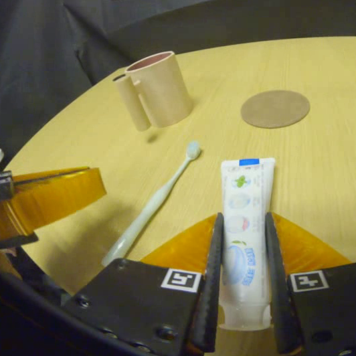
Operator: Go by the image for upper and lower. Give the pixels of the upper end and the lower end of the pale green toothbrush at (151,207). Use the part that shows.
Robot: (201,145) and (107,268)
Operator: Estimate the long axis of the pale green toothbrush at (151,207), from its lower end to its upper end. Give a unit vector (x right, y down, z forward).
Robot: [0.54, -0.76, 0.35]
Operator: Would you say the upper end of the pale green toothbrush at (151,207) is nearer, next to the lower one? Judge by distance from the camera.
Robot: Nope
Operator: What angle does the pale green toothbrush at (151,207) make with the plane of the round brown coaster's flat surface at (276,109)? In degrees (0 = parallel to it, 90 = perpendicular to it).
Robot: 1°
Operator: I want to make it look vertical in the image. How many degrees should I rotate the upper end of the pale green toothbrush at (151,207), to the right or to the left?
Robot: Turn it 37° left
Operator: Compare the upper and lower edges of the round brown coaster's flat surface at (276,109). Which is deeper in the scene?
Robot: Upper
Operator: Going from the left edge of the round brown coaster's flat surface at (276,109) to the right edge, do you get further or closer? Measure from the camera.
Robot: Closer
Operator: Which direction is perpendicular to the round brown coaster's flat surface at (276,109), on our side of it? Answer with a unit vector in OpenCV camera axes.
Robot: [-0.41, -0.60, -0.69]
